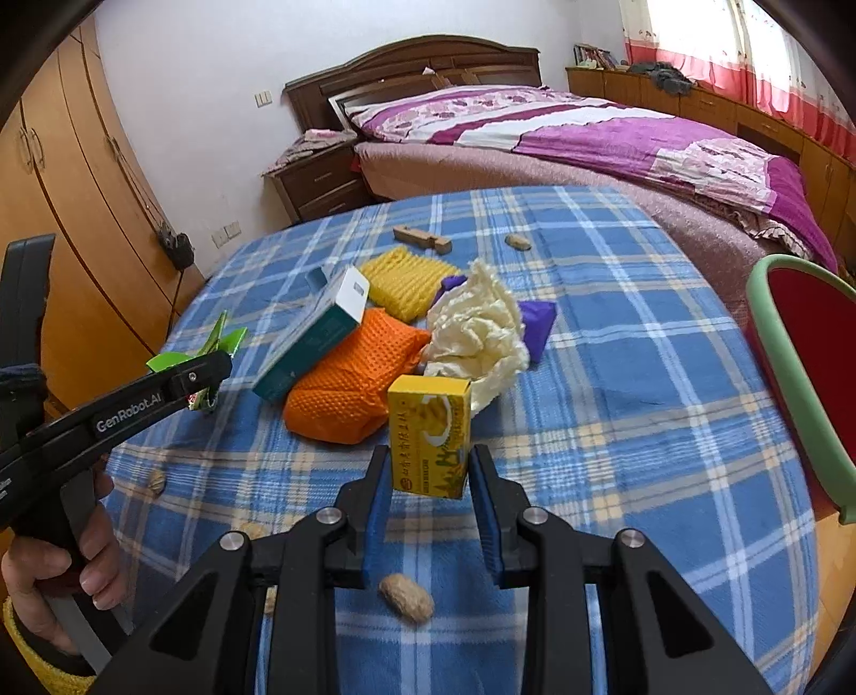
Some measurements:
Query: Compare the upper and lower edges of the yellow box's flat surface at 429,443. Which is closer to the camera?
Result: Upper
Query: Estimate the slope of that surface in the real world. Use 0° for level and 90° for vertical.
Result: 50°
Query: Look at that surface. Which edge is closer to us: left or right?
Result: Right
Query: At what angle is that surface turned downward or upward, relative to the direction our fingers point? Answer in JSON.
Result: {"direction": "up", "degrees": 3}
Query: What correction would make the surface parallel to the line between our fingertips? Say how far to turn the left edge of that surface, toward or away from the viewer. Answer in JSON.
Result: {"turn": "toward", "degrees": 12}
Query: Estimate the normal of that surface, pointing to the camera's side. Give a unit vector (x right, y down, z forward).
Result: (-0.22, 0.12, -0.97)
